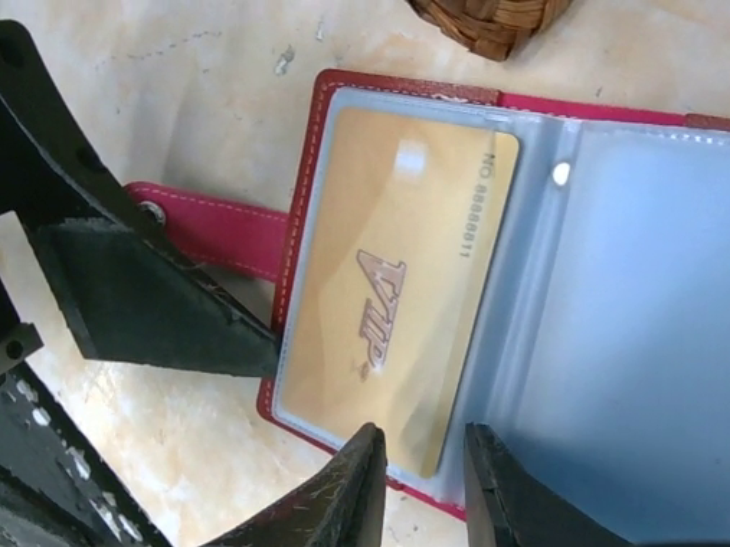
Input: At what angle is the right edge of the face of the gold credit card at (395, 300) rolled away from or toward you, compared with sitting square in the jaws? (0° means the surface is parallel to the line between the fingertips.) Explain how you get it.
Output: Normal (right, down, forward): (-0.61, -0.05, -0.79)
Line between the fingertips: (0.99, 0.00, -0.11)
Result: Toward me by 31 deg
